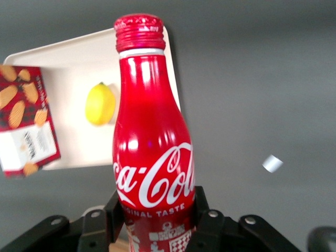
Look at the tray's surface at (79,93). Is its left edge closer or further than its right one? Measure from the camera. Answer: Further.
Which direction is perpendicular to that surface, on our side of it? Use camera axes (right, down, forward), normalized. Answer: (-0.22, 0.22, -0.95)
